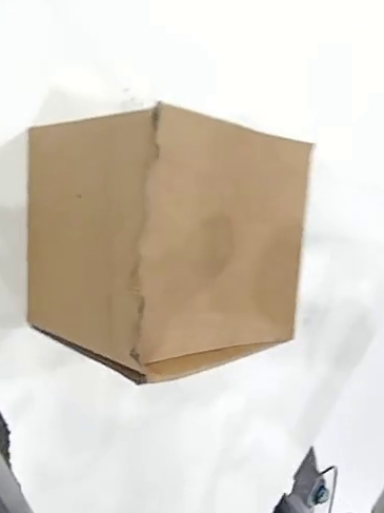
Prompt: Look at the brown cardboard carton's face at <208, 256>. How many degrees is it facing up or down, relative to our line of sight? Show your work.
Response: Normal (right, down, forward): x=0.64, y=0.14, z=-0.75
Result: down by 11 degrees

